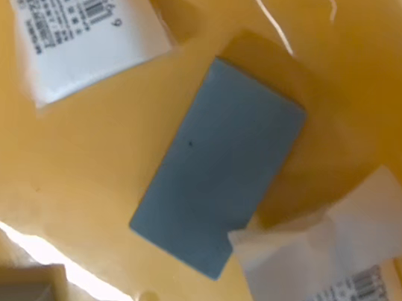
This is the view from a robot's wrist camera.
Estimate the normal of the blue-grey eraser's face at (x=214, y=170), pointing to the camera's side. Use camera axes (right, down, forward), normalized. x=-0.08, y=0.27, z=-0.96
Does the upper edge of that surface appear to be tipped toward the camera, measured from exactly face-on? Yes
